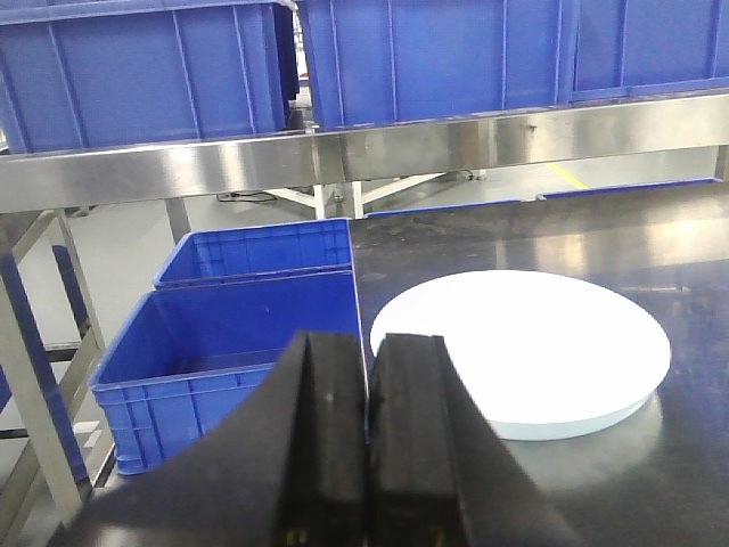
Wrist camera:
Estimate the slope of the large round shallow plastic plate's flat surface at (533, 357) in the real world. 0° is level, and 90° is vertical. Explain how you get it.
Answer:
Normal (right, down, forward): (-0.09, -0.91, -0.41)
Up: (-0.09, -0.90, -0.42)
Result: 0 degrees
